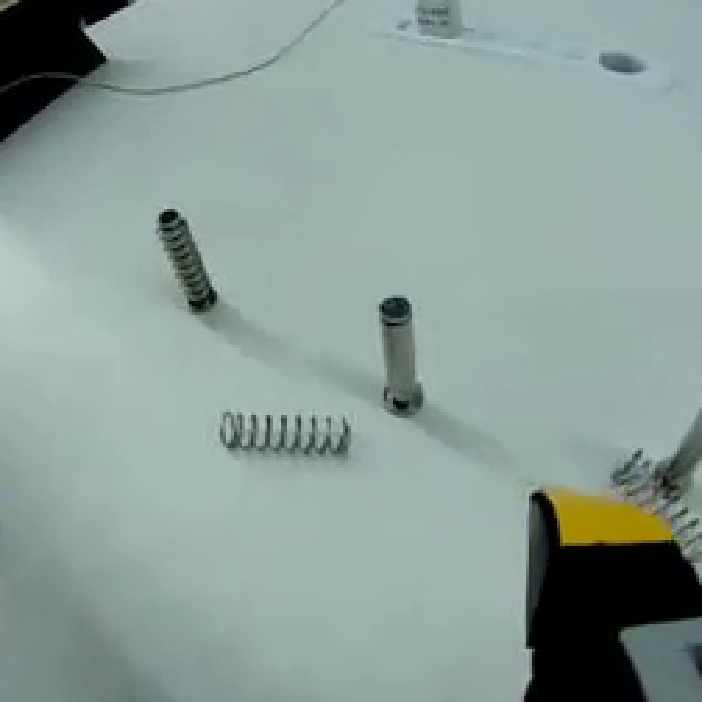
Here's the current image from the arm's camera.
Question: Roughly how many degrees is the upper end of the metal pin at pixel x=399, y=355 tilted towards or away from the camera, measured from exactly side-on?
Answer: towards the camera by 53°

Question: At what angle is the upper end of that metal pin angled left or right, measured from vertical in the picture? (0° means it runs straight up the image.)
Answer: left by 6°

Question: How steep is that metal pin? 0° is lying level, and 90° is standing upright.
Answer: 90°

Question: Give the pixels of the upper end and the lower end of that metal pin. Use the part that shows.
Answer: x=393, y=296 and x=404, y=414

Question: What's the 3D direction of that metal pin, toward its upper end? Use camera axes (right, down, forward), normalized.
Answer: (-0.12, -0.61, -0.78)

